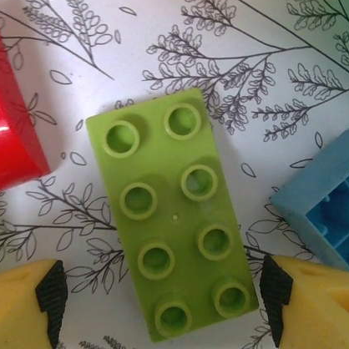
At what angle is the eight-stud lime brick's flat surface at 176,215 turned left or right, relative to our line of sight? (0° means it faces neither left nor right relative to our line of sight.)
Right by 8 degrees
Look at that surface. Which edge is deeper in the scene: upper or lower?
Lower
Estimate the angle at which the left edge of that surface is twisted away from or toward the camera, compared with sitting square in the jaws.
Toward by 5 degrees
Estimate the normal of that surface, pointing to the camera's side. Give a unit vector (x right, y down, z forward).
[0.13, 0.11, -0.98]
